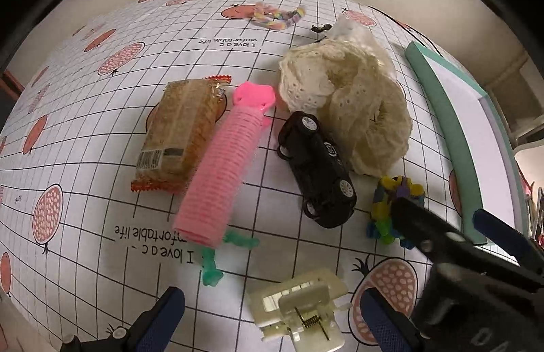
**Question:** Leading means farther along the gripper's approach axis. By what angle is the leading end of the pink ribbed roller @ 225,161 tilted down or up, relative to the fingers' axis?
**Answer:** Up by 54°

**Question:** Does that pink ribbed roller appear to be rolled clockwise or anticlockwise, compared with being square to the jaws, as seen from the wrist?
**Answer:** Clockwise

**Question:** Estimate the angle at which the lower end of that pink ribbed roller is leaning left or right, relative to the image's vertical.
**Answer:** Left by 23°

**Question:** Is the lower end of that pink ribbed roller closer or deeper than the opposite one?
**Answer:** Closer

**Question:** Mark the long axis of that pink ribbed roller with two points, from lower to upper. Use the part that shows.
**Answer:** 194,243 and 263,83

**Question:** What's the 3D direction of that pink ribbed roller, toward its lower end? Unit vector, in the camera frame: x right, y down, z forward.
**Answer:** [-0.21, 0.80, -0.56]

